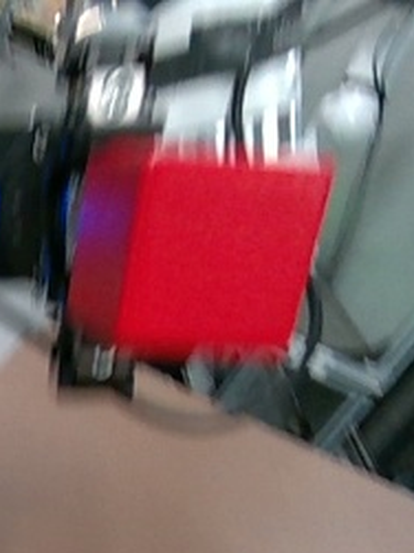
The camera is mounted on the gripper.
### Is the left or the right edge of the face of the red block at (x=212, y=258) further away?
the right edge

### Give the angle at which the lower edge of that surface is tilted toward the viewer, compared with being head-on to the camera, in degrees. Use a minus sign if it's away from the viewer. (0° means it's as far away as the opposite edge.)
-8

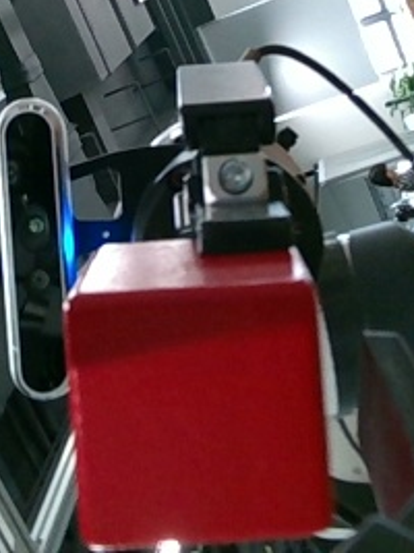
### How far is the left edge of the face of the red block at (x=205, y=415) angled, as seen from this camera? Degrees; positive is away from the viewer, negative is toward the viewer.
1

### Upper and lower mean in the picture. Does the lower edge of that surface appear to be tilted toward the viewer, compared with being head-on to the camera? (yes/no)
no

